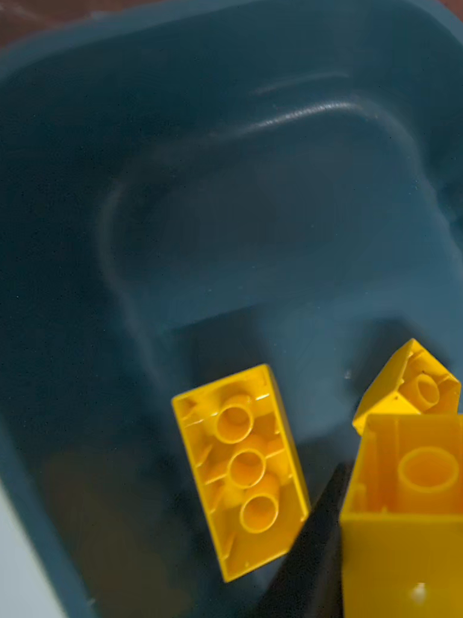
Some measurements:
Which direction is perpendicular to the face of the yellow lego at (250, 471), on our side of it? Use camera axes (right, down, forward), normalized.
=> (-0.12, 0.05, -0.99)
